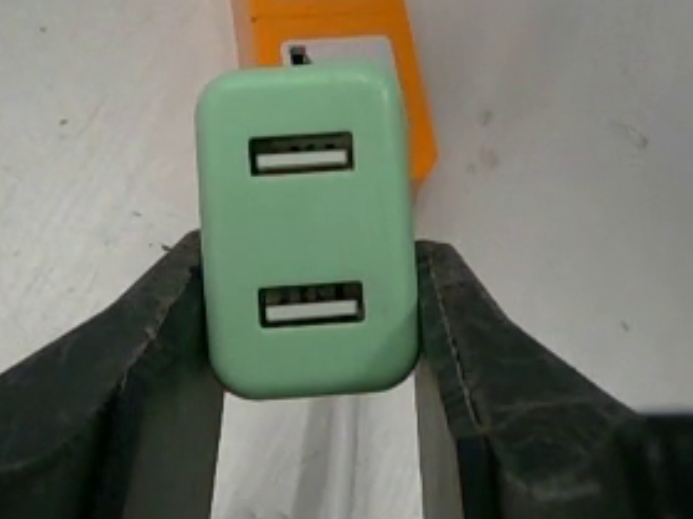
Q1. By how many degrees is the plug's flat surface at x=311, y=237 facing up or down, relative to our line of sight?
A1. 0°

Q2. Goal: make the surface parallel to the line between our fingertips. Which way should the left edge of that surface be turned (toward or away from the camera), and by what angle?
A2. turn it away from the camera by 3°

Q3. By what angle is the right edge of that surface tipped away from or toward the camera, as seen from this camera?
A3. 0°

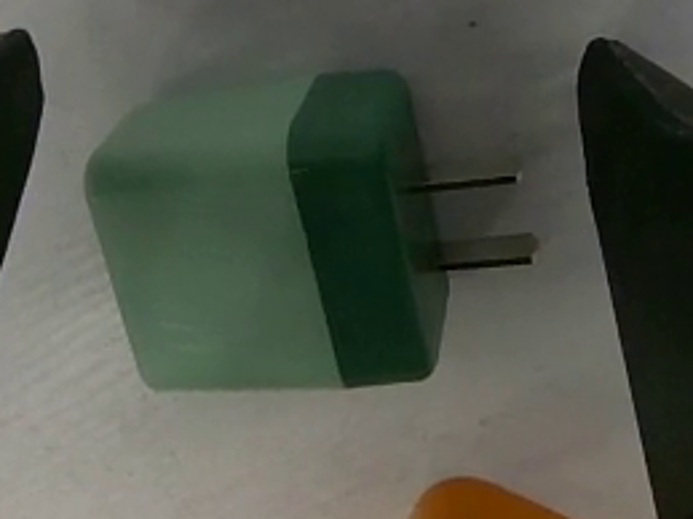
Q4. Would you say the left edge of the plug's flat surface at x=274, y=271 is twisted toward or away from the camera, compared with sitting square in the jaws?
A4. away from the camera

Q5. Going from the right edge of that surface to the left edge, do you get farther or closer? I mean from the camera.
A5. farther

